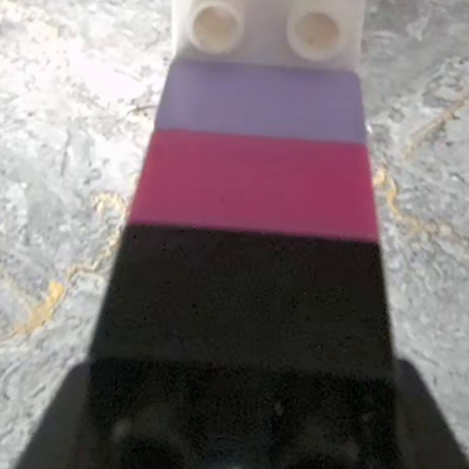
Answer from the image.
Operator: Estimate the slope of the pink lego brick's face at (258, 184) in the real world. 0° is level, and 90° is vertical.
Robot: 83 degrees.
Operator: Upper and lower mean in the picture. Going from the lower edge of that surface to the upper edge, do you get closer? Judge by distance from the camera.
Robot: Nope.
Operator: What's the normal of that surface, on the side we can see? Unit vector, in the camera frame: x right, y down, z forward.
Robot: (0.02, -0.68, -0.74)
